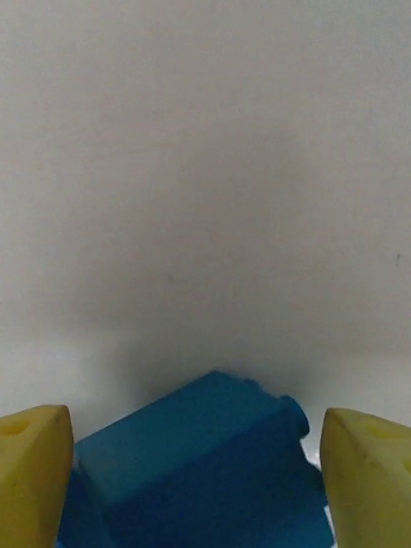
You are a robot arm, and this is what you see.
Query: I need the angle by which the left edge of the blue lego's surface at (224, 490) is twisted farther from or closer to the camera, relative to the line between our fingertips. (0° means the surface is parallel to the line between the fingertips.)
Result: closer to the camera by 15°
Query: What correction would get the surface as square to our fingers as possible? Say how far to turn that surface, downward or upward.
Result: turn it downward by 31°
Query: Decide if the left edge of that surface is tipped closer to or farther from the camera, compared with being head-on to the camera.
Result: closer to the camera
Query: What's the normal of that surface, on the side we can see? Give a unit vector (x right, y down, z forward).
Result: [0.29, -0.05, -0.96]
